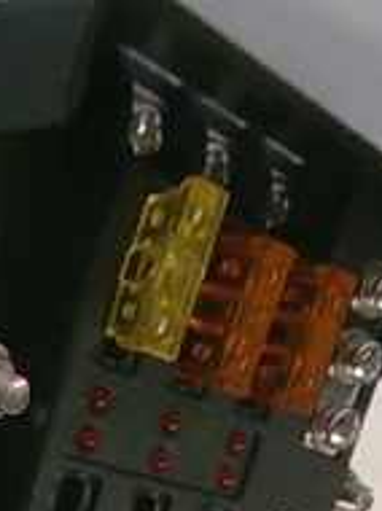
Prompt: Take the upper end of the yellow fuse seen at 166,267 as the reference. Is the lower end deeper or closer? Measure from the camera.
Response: closer

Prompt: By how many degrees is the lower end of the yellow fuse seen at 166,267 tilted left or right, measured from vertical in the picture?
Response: 21° left

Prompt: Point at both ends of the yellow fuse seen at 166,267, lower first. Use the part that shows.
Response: 133,352 and 201,178

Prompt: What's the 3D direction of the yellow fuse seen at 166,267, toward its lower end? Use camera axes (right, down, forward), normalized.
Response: x=-0.38, y=0.91, z=-0.16

